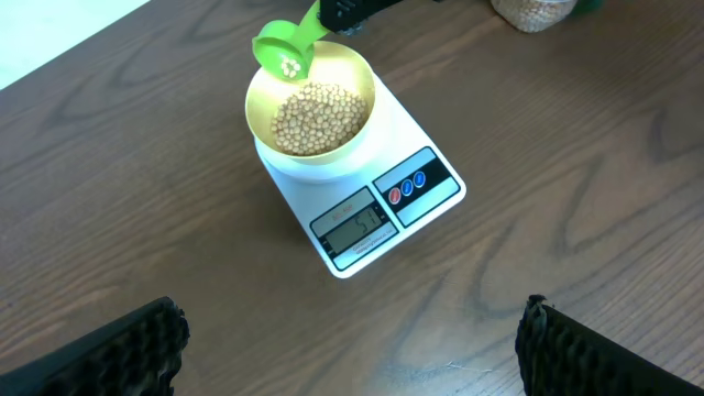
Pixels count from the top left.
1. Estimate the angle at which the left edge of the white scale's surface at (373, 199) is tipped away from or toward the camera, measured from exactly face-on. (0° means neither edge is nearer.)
0°.
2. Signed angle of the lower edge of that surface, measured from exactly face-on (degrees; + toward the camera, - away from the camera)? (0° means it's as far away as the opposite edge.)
13
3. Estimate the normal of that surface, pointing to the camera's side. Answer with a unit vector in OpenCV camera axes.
(-0.06, -0.24, -0.97)
